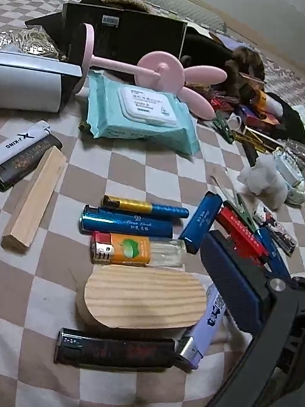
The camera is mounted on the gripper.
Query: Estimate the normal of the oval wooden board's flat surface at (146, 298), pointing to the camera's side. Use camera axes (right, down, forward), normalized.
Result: x=0.44, y=-0.59, z=-0.67
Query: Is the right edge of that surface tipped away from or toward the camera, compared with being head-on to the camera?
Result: away
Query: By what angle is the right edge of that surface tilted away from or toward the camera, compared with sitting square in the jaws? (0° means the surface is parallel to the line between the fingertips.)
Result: 16° away
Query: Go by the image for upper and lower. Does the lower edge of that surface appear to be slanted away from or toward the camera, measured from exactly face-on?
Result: toward
